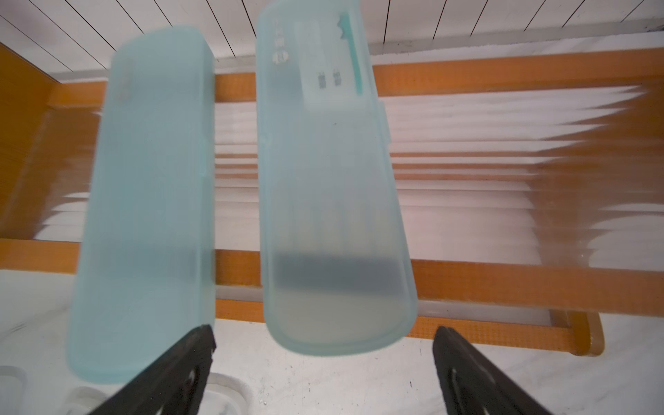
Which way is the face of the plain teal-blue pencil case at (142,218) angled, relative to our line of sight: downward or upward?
Upward.
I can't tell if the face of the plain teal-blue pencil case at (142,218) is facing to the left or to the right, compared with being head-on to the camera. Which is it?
To the left.
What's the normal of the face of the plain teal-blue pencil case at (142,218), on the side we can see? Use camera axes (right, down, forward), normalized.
[-0.07, -0.28, -0.96]
